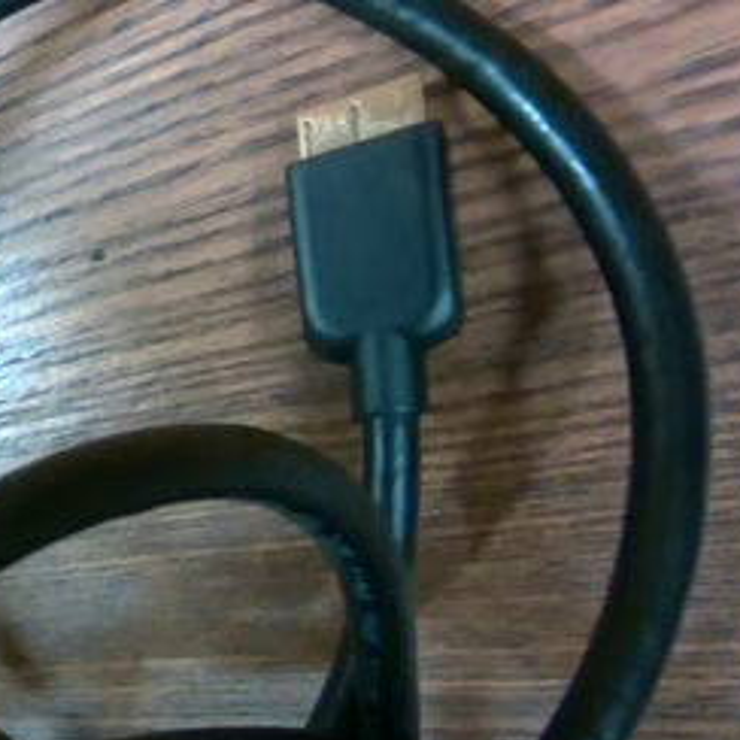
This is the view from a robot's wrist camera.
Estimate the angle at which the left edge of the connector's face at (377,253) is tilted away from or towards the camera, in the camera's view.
Away by 7 degrees
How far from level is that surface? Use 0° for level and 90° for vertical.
6 degrees
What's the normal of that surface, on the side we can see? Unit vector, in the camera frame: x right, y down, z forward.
x=-0.11, y=0.00, z=-0.99
